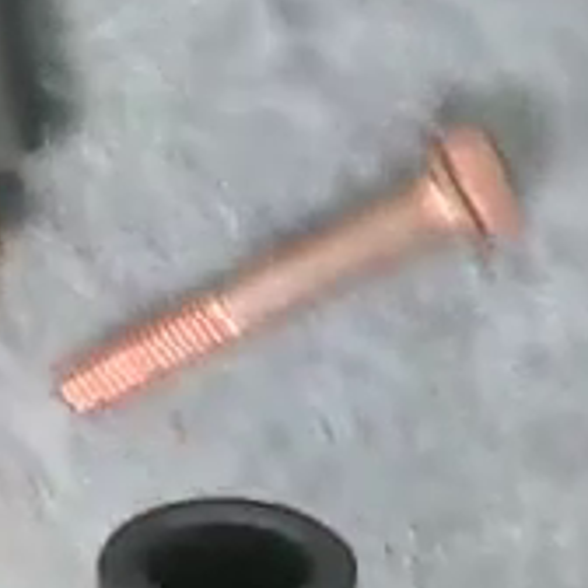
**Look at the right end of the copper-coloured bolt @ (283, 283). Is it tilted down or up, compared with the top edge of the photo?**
up

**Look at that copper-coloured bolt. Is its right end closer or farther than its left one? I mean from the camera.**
closer

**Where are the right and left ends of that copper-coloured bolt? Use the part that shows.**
(506, 167) and (63, 397)

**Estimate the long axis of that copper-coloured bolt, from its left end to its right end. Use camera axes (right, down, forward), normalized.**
(0.88, -0.45, -0.18)

